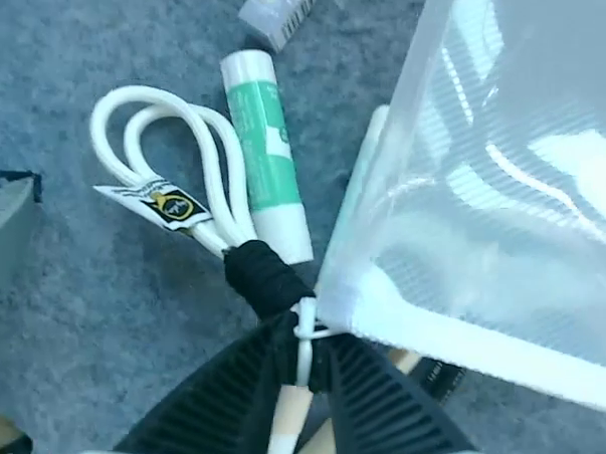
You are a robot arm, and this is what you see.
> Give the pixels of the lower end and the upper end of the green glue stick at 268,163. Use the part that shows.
290,265 and 244,50
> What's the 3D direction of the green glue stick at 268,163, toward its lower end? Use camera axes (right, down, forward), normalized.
[0.21, 0.96, -0.19]
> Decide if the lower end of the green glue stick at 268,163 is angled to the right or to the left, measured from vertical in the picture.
to the right
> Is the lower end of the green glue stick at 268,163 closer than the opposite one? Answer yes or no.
yes
